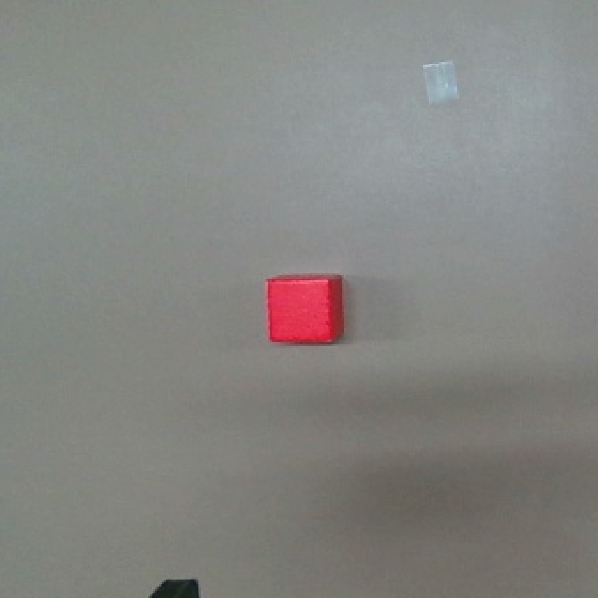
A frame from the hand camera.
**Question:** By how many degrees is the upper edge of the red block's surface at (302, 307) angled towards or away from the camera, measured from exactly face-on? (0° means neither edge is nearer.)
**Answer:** Towards the camera by 5 degrees.

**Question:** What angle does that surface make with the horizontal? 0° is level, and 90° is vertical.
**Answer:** 2 degrees.

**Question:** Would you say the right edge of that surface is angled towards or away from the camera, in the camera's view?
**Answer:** Towards the camera.

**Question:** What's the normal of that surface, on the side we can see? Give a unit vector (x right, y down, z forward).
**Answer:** (-0.23, 0.07, -0.97)

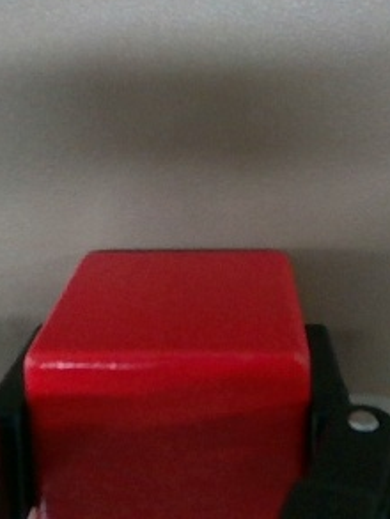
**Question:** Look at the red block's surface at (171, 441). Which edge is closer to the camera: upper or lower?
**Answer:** The upper edge.

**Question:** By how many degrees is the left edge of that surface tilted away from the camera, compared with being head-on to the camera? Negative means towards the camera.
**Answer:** 4

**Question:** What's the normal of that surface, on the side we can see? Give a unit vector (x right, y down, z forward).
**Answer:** (-0.03, 0.44, -0.90)

